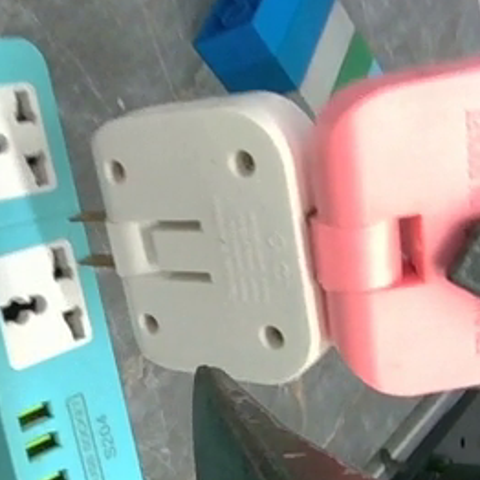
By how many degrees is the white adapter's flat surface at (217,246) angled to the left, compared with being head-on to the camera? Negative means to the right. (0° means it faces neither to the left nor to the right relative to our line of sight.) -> 35
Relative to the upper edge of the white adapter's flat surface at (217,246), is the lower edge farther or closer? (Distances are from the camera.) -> farther
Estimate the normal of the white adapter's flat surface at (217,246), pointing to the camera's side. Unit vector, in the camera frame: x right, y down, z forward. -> [-0.53, 0.29, -0.80]
